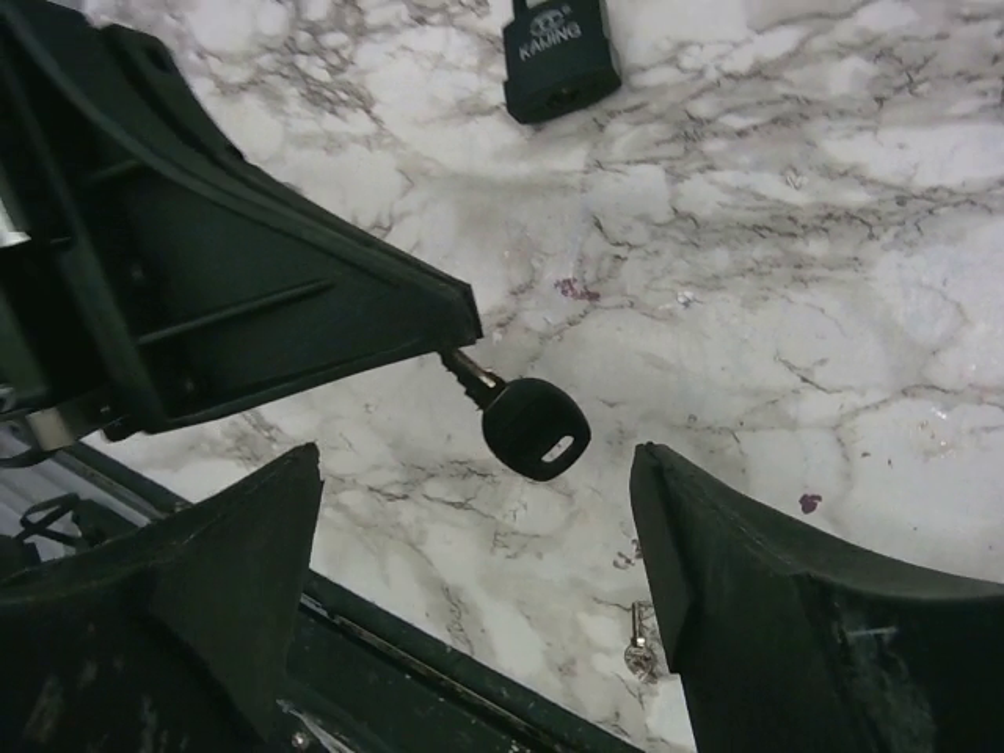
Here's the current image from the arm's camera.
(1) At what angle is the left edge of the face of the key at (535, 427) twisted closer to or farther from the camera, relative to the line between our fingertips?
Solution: 8 degrees closer to the camera.
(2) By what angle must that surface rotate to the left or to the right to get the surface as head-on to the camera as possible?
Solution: Turn it 10 degrees to the left.
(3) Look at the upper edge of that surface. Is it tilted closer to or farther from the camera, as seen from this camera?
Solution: Closer to the camera.
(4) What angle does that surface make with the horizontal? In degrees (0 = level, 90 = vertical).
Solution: 39 degrees.
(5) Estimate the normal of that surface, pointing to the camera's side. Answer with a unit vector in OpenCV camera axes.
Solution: [0.12, 0.26, -0.96]
